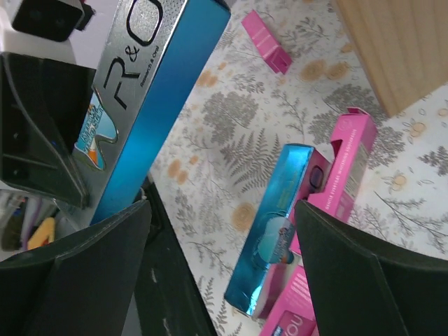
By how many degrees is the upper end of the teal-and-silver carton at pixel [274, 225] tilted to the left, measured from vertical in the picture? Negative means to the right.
-22
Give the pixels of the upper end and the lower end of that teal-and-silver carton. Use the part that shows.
[306, 145] and [240, 311]
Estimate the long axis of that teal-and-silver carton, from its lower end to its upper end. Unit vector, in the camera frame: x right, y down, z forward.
[0.40, -0.90, 0.18]
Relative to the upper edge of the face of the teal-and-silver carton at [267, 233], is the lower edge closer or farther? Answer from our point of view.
closer
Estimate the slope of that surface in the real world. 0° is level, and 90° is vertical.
2 deg
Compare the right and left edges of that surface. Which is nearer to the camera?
right
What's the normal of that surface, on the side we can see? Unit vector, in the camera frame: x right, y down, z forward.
[-0.62, -0.40, -0.68]
